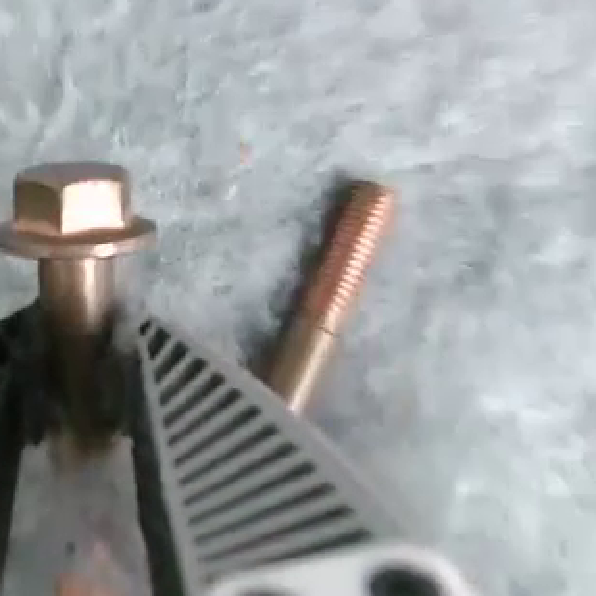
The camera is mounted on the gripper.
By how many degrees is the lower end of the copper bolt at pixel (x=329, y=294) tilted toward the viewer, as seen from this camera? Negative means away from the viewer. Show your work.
Ends: lower (x=278, y=404); upper (x=381, y=185)
Axis, upper to lower (right, down, forward): x=-0.43, y=0.90, z=-0.04
Result: 3
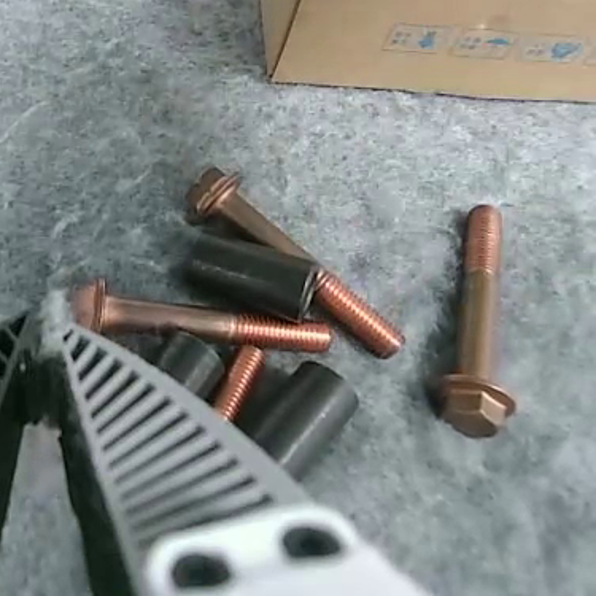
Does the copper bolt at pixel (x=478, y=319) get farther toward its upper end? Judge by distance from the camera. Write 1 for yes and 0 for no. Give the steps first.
Ends: upper (x=485, y=205); lower (x=470, y=436)
Axis, lower to upper (right, down, forward): x=0.20, y=-0.78, z=0.59
Result: 1
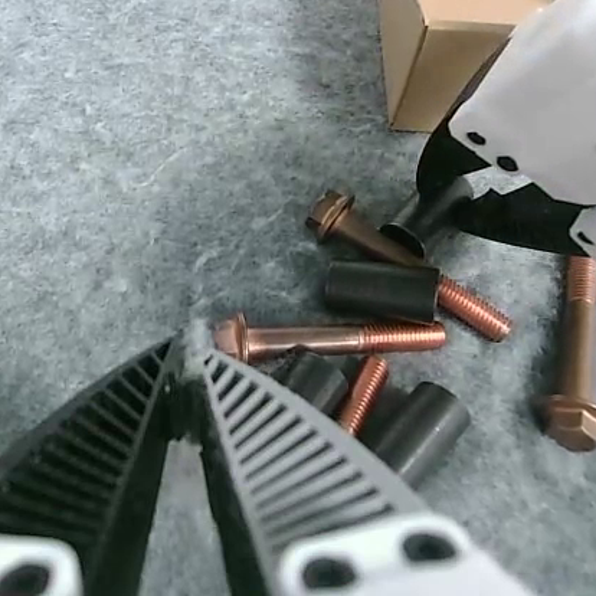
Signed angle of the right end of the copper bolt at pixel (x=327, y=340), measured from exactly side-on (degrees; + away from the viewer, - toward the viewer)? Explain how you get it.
Ends: right (x=445, y=337); left (x=215, y=343)
Axis, left to right (right, down, forward): x=0.98, y=-0.03, z=0.18
Result: 13
